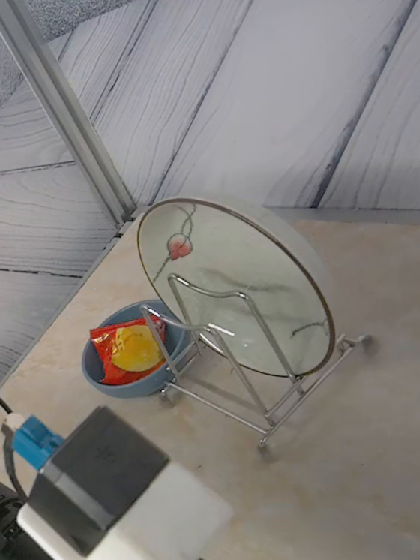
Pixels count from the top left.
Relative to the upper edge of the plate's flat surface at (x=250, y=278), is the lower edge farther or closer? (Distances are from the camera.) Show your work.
Normal (right, down, forward): [-0.62, 0.60, -0.51]
Result: Farther.

